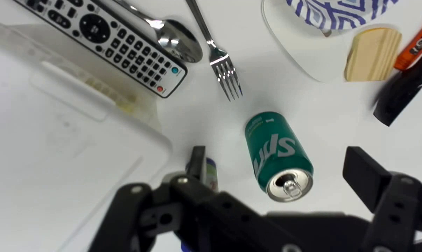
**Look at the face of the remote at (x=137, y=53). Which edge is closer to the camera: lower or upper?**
the upper edge

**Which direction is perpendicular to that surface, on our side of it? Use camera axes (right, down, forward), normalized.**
x=0.08, y=0.54, z=-0.84

